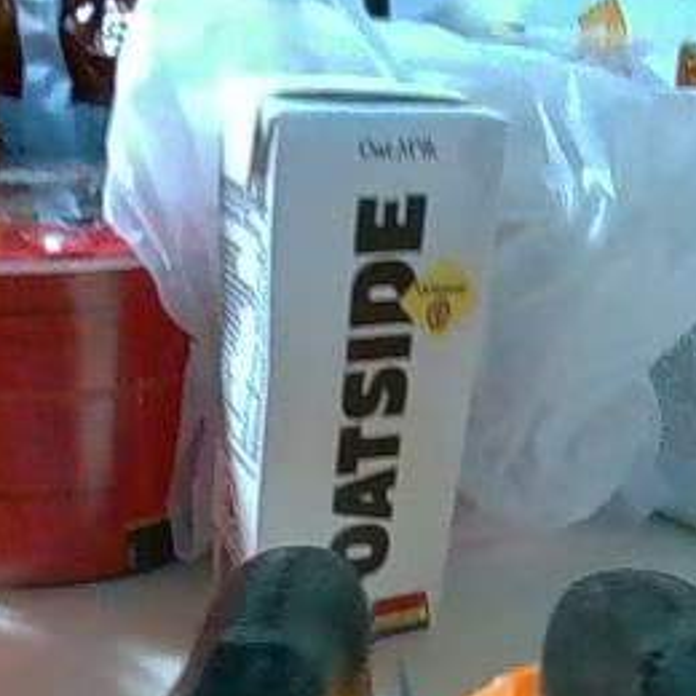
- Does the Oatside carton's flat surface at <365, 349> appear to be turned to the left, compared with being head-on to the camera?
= No.
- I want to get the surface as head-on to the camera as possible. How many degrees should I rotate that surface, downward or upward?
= Turn it up by 23°.
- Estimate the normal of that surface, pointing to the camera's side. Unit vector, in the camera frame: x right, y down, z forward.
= [0.34, 0.36, -0.87]
